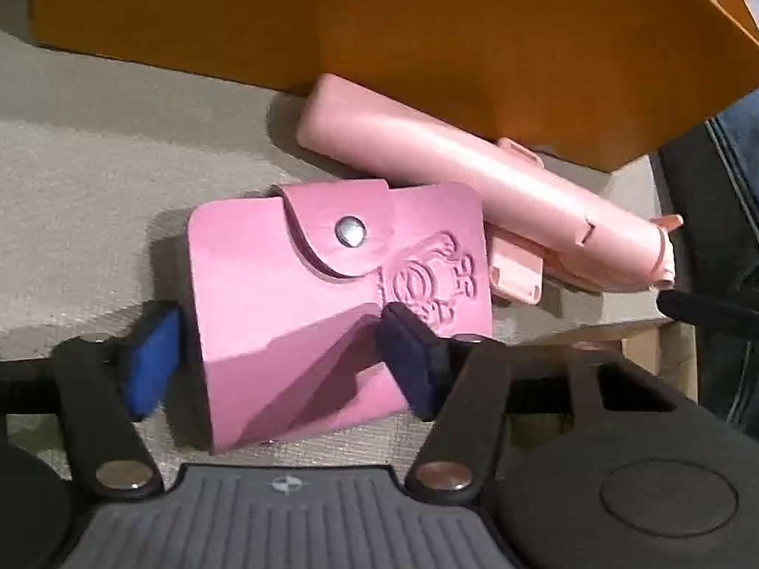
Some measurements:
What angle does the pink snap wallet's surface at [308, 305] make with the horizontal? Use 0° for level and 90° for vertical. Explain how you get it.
Normal (right, down, forward): [0.49, -0.06, -0.87]
Up: [0.49, -0.21, -0.85]
Result: 9°.
